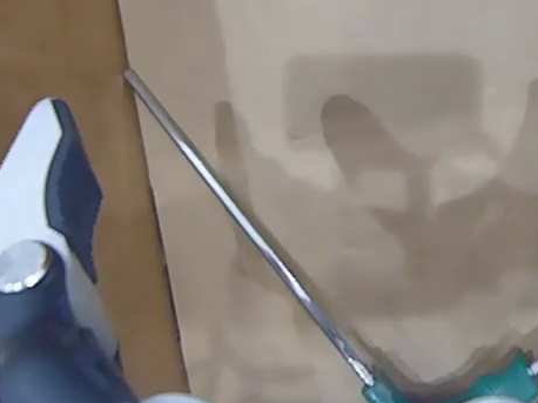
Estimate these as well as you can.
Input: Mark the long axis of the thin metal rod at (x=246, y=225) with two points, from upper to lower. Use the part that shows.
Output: (x=126, y=70) and (x=373, y=385)
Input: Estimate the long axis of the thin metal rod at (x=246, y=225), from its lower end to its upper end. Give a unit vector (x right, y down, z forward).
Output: [-0.63, -0.78, 0.03]
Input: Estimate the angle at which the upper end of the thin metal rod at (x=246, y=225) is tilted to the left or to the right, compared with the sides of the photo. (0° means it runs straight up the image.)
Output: Left by 38°.
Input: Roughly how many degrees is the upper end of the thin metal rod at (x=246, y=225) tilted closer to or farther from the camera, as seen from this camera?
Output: Farther by 1°.
